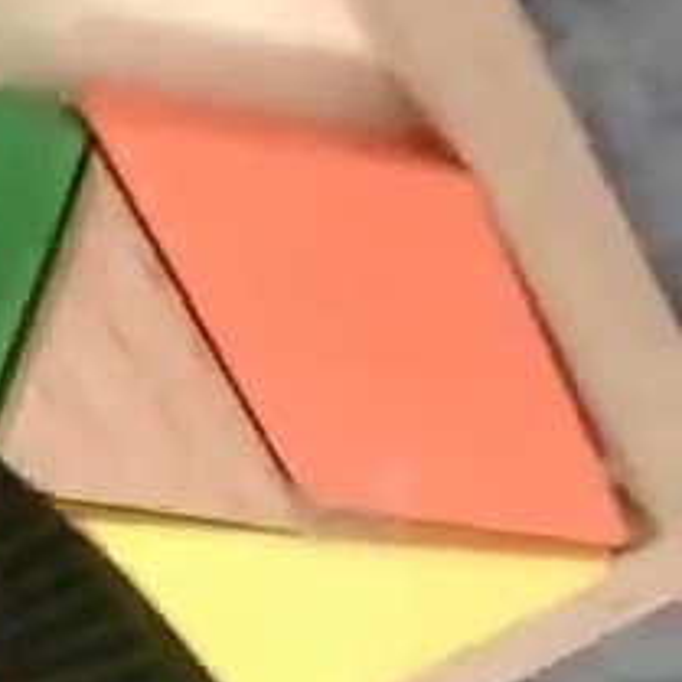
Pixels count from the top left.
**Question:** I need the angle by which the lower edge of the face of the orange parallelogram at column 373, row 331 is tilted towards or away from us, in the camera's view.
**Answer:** 36° away

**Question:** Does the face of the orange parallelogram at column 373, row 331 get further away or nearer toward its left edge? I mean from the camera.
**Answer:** Nearer

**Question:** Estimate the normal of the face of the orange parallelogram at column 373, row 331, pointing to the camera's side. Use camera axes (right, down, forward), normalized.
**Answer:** (0.34, 0.55, -0.76)

